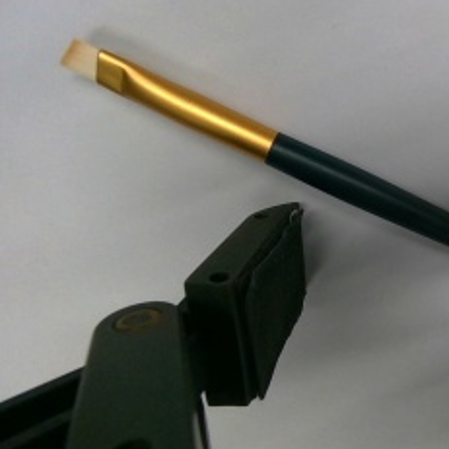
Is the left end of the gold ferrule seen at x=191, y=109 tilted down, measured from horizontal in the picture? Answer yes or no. no
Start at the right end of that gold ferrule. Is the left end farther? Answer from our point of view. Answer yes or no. yes
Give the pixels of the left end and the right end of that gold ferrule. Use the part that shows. x=94, y=64 and x=271, y=145
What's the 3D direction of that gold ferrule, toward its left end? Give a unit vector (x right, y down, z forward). [-0.91, -0.39, 0.16]
